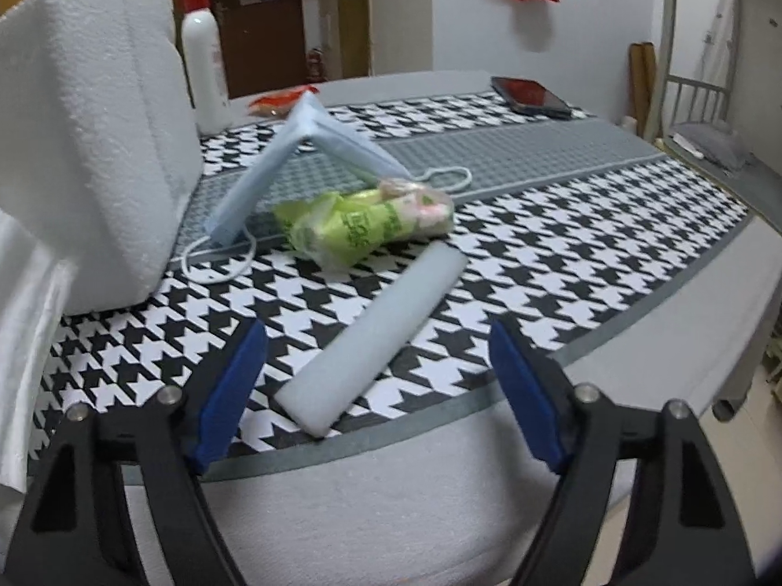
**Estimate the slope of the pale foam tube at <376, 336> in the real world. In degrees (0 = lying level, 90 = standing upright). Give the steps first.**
Ends: upper <453, 245>; lower <295, 422>
Axis, lower to upper (right, down, forward): [0.56, -0.61, 0.56]
Up: [-0.01, -0.68, -0.73]
Result: 0°

